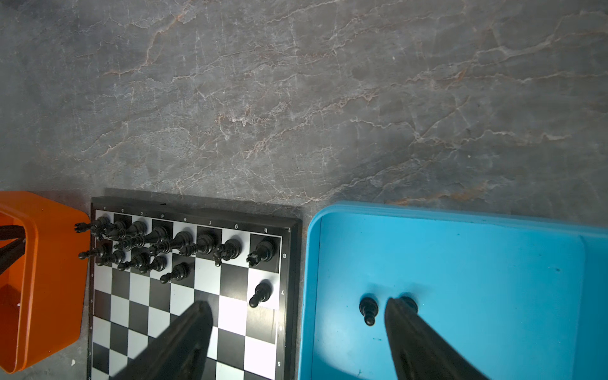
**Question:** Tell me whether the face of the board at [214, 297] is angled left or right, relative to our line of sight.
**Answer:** Left

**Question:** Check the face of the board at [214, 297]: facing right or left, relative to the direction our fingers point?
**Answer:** Left

